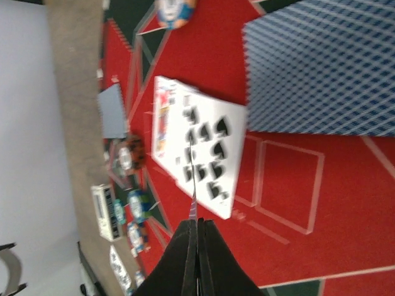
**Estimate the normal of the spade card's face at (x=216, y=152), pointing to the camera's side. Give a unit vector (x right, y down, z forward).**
(-0.76, 0.18, -0.62)

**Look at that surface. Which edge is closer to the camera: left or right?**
Right

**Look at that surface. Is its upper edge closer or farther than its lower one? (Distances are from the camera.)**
Closer

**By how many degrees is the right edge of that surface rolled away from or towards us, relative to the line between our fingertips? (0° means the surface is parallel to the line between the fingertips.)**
Towards by 50 deg

